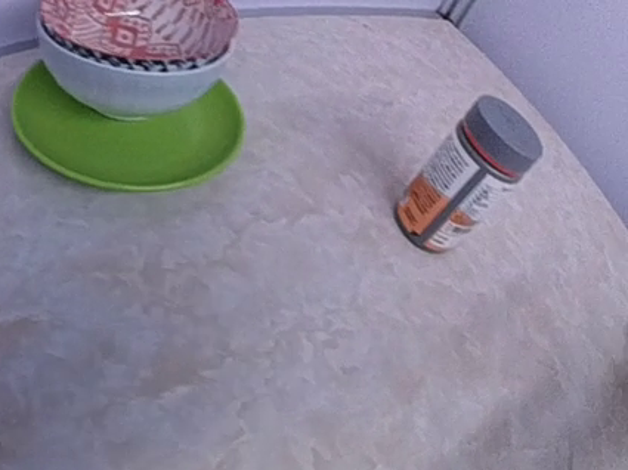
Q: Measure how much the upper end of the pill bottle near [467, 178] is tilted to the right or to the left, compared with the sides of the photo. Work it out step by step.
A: Ends: upper [519, 114]; lower [413, 242]
Result: 40° to the right
